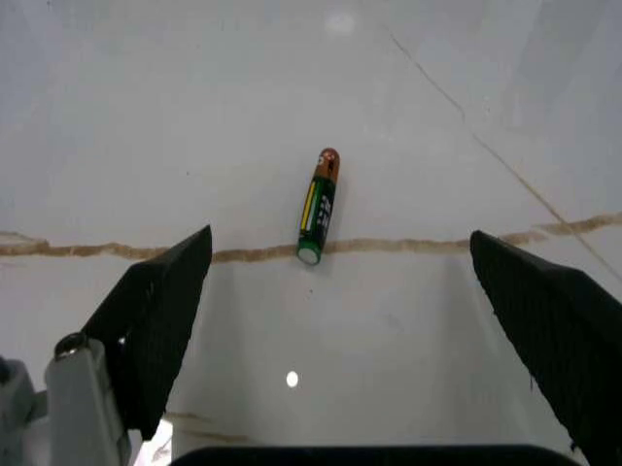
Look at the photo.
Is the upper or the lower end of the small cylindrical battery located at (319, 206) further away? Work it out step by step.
Ends: upper (331, 147); lower (307, 264)
Axis, lower to upper (right, down, forward): (0.22, -0.82, 0.53)
Result: The upper end
